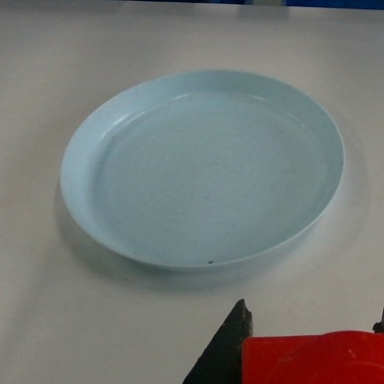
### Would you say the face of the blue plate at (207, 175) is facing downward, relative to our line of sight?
no

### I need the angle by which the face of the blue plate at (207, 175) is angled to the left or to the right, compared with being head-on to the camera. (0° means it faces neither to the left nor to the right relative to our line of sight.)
9 degrees to the left

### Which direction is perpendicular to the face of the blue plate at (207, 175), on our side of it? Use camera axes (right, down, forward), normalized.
[-0.14, -0.65, -0.74]

